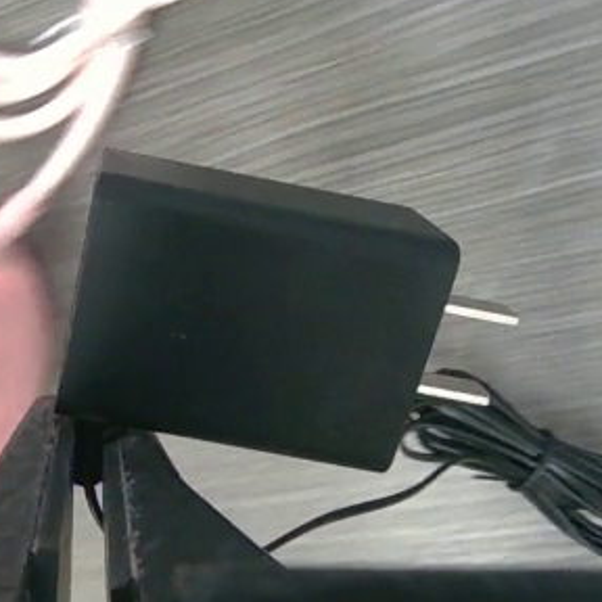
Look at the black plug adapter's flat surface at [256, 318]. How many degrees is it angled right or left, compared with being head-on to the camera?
7 degrees right
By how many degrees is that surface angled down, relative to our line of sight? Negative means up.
19
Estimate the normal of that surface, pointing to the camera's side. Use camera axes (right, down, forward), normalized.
(0.16, 0.30, -0.94)
